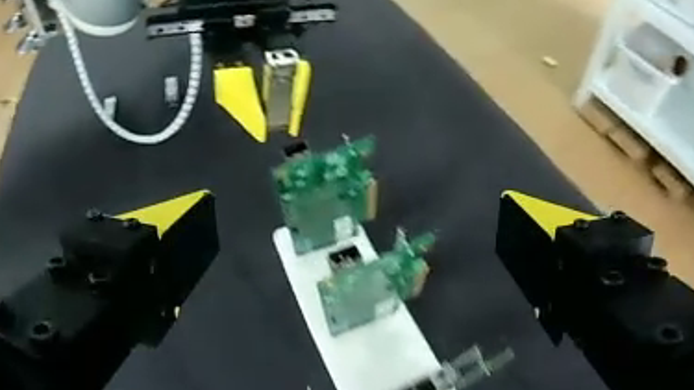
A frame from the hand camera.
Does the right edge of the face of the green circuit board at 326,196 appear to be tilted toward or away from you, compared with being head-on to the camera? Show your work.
Normal (right, down, forward): (0.40, 0.75, -0.53)
Result: Away from me
